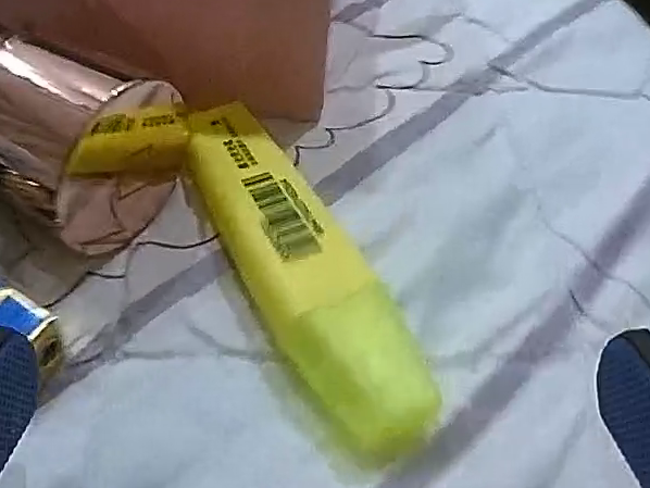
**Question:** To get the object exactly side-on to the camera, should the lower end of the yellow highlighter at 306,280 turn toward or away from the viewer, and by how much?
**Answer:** Turn it 34° away from the viewer

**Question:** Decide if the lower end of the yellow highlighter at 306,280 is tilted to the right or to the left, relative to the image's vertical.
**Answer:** Right

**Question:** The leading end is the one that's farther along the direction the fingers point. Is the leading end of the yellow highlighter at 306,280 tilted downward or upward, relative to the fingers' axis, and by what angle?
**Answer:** 29° up

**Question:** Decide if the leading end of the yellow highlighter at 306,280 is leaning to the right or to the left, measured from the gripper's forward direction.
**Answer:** Left

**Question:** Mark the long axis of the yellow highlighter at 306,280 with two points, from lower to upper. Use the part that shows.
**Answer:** 414,448 and 201,109

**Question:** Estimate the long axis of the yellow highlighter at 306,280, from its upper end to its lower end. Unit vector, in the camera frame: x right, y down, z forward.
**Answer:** x=0.47, y=0.70, z=-0.53

